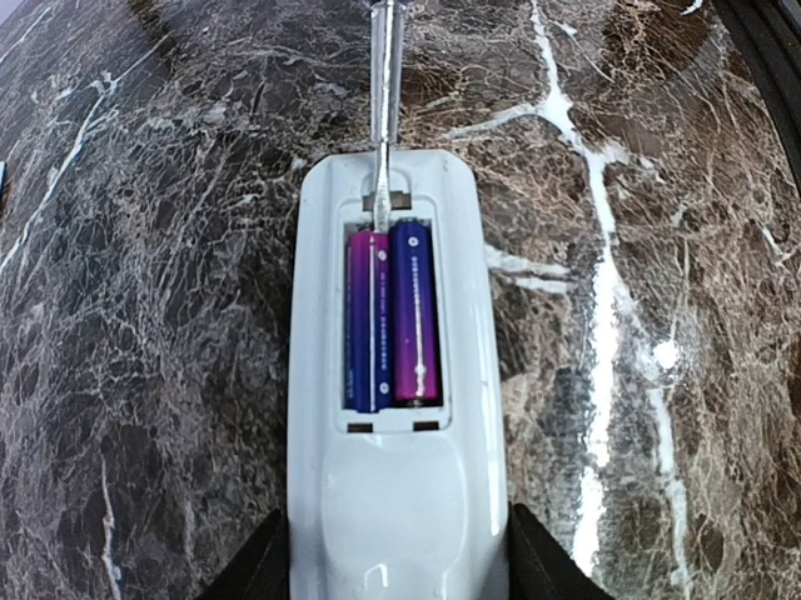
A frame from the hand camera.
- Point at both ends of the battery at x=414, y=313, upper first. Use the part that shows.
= x=410, y=220 and x=417, y=405
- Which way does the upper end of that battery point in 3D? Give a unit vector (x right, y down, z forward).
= [-0.02, -0.93, 0.36]
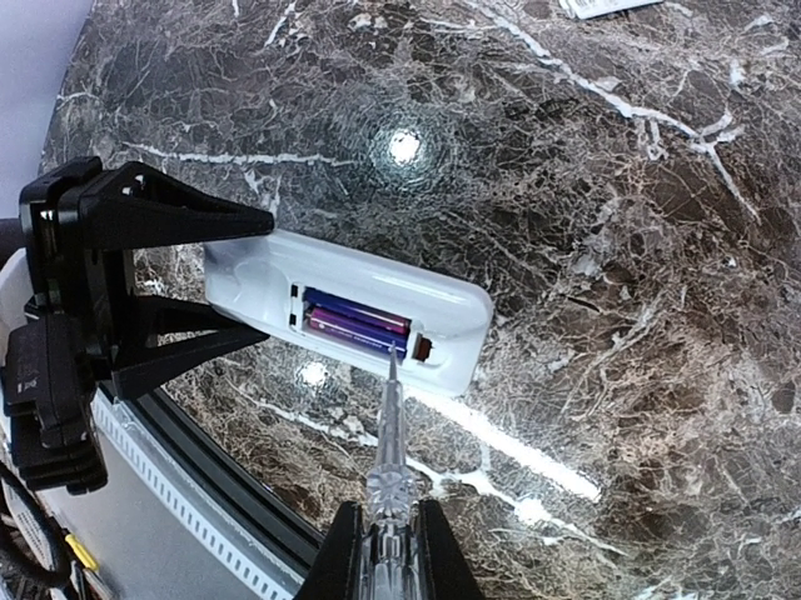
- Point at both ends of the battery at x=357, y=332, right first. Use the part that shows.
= x=407, y=348 and x=307, y=316
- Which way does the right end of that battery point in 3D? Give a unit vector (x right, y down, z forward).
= [0.93, 0.27, -0.23]
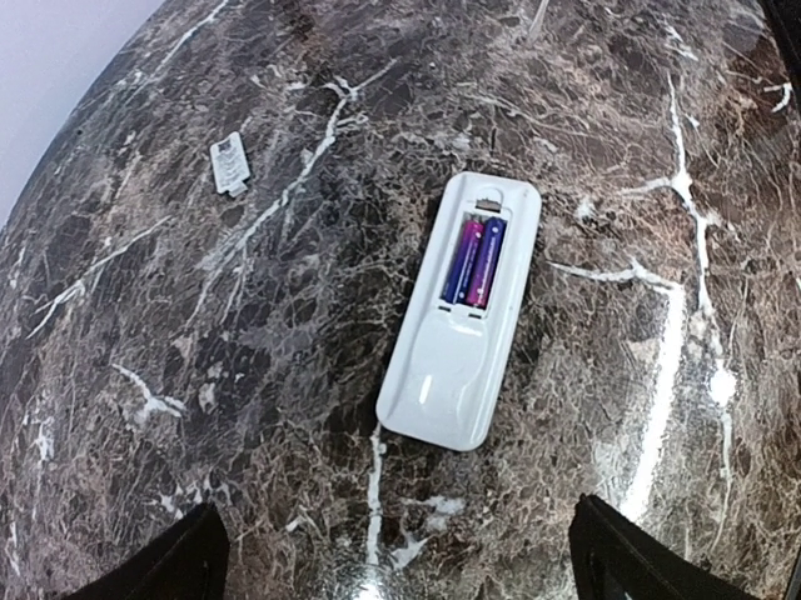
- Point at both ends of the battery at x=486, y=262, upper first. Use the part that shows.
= x=498, y=217 and x=474, y=306
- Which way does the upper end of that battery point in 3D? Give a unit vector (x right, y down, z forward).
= [0.31, -0.91, 0.26]
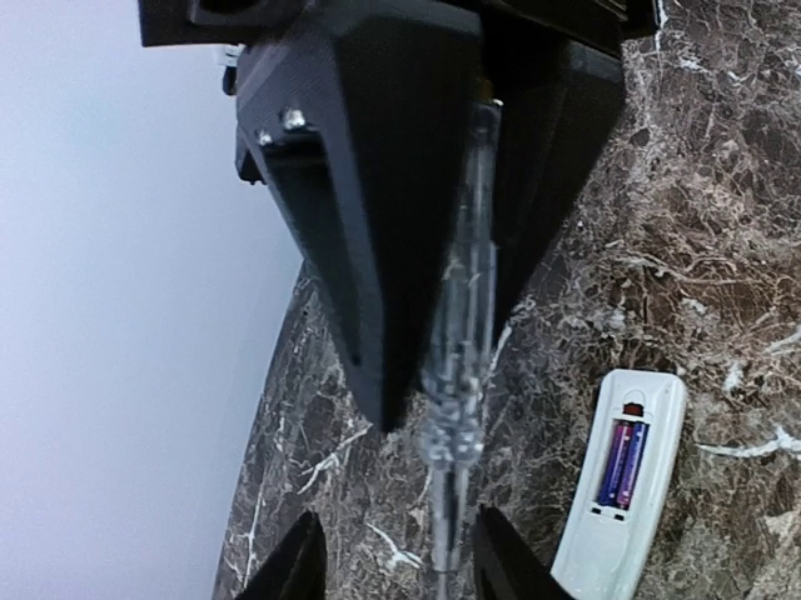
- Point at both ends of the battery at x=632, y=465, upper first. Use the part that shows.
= x=642, y=423 and x=621, y=508
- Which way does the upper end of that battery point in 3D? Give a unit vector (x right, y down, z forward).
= [0.24, -0.95, 0.19]
